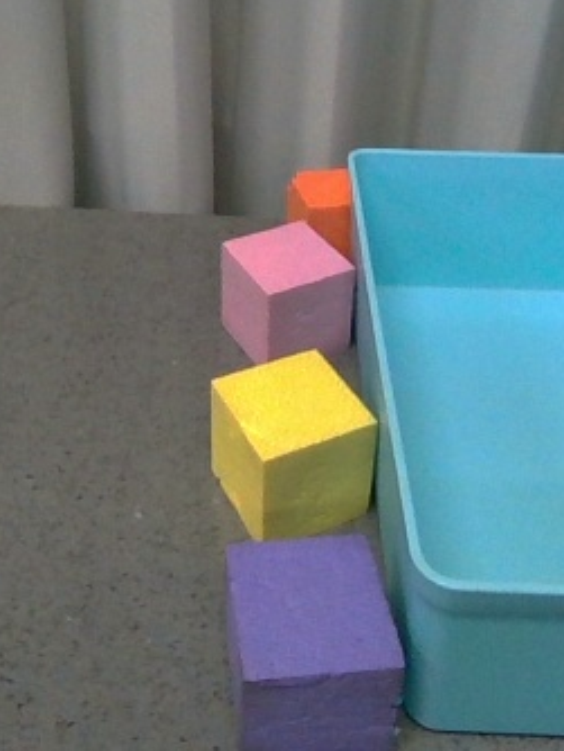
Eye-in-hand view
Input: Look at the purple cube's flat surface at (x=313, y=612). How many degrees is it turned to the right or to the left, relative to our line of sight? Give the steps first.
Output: Normal (right, down, forward): x=0.03, y=-0.76, z=-0.65
Result: 4 degrees to the right
